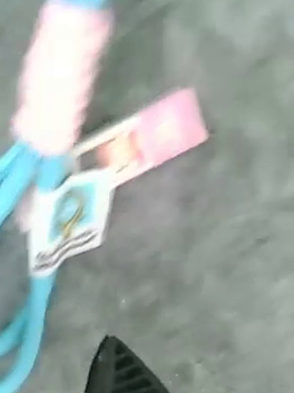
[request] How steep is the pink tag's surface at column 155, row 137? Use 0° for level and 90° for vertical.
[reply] 1°
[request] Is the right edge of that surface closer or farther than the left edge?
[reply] Farther
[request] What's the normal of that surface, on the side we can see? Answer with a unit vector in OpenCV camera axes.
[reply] (0.36, 0.07, -0.93)
